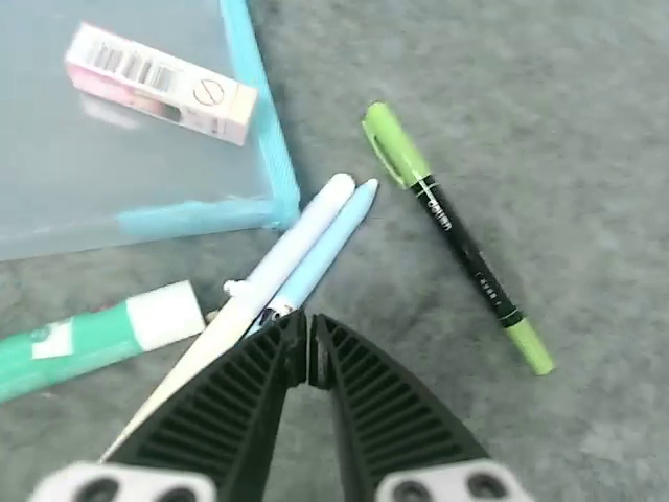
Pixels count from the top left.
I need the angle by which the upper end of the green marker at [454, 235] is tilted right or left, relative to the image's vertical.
left by 34°
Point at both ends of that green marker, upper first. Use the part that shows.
[368, 107] and [548, 372]
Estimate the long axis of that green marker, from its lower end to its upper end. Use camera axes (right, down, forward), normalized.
x=-0.55, y=-0.83, z=0.08
